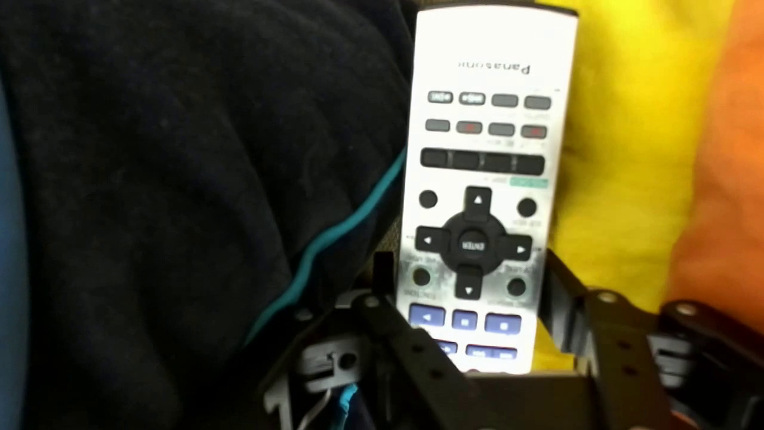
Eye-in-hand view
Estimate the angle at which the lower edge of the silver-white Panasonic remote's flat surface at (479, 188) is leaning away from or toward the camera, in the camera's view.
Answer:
7° away
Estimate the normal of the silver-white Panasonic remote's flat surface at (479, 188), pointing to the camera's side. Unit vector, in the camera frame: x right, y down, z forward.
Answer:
(-0.20, 0.18, -0.96)
